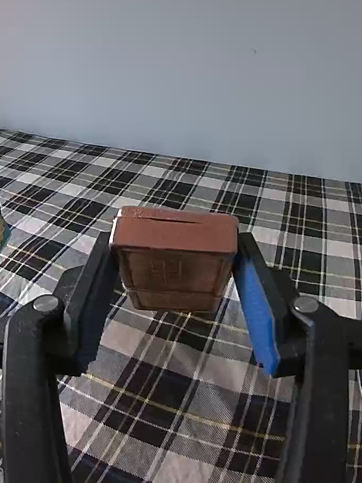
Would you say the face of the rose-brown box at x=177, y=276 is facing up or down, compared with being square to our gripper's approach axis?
Down
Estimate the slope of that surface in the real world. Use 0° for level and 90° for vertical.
74°
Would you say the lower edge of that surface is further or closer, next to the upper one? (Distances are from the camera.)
Further
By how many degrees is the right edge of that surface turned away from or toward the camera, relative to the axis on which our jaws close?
Toward by 4°
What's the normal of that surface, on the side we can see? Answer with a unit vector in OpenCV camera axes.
[-0.06, 0.83, -0.55]
